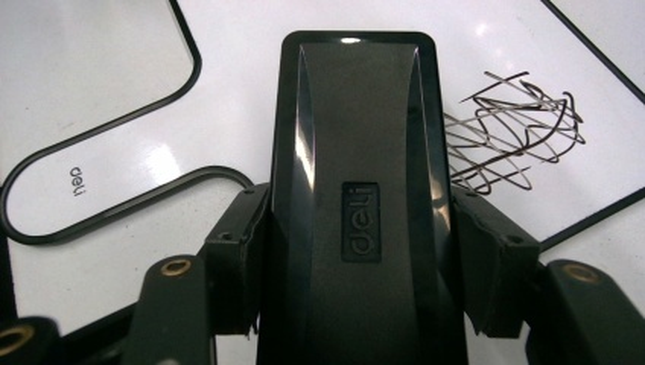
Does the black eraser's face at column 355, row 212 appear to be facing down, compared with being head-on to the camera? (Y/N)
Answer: N
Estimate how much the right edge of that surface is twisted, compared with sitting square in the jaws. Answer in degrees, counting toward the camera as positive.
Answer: 3
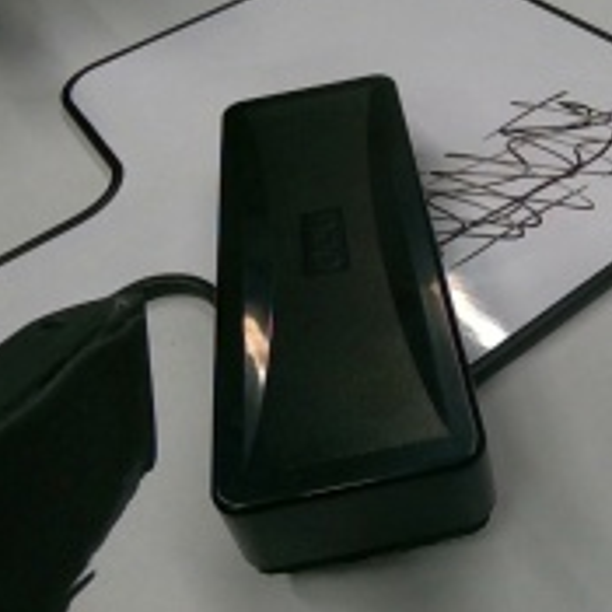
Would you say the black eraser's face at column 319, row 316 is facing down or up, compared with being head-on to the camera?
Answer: up
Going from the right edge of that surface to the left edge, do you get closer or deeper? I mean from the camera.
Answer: deeper
